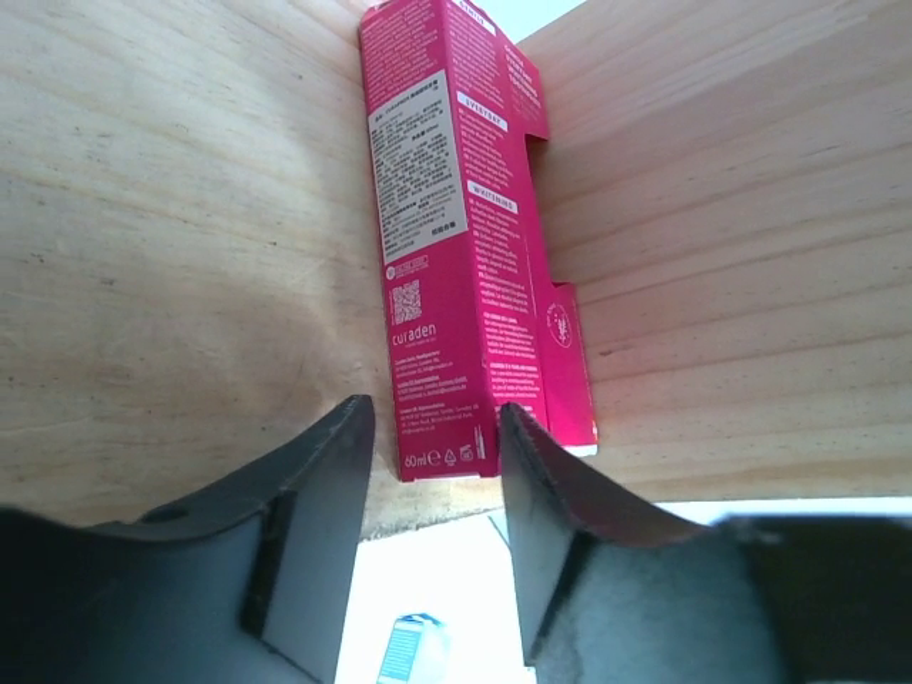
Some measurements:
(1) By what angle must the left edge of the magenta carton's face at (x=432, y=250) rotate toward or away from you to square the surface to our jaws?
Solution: Turn it 35° toward me
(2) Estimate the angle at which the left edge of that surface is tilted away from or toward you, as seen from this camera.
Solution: 39° away
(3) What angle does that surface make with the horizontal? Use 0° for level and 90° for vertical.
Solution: 87°
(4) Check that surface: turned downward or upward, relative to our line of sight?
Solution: Up
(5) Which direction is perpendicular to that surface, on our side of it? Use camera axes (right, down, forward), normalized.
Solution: x=-0.58, y=-0.10, z=-0.81
